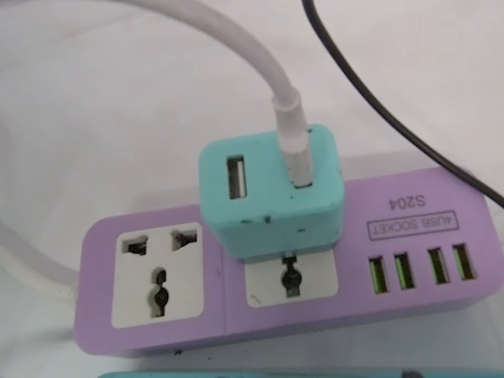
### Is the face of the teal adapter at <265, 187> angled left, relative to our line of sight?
yep

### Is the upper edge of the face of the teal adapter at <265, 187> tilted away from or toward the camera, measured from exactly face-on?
away

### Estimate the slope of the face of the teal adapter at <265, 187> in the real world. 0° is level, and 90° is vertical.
3 deg

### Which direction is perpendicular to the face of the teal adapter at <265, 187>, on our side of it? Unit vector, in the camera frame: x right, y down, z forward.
[-0.19, -0.38, -0.91]

